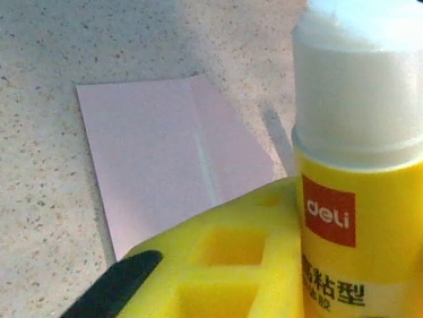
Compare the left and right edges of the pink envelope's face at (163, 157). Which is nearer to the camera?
The left edge.
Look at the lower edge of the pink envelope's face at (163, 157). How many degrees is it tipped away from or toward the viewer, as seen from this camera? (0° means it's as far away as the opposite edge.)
Toward the viewer by 16°.
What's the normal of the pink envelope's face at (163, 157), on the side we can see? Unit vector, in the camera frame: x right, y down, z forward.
x=0.58, y=-0.25, z=-0.77
